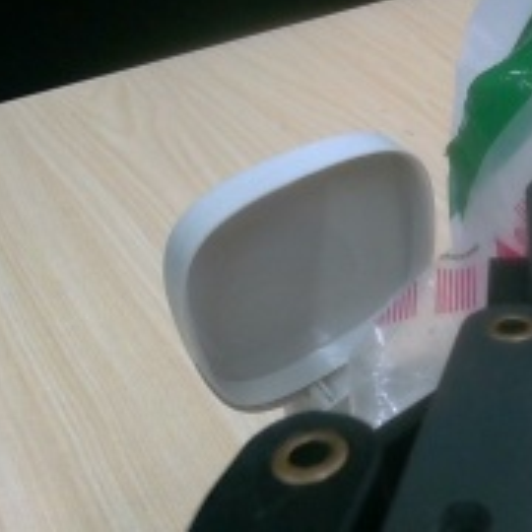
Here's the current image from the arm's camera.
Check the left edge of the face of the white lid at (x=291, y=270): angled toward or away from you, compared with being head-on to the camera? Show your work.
Normal (right, down, forward): x=0.49, y=0.58, z=-0.66
Result: Toward.
